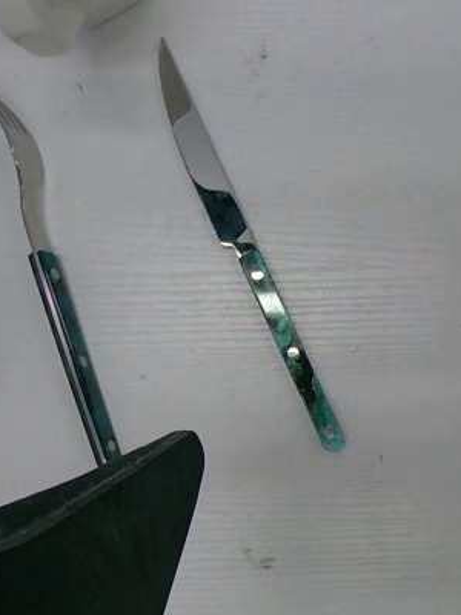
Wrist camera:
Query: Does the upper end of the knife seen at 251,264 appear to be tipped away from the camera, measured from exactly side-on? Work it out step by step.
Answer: Ends: upper 147,44; lower 339,450
Axis, lower to upper (right, down, forward): (-0.41, -0.90, 0.18)
Result: yes
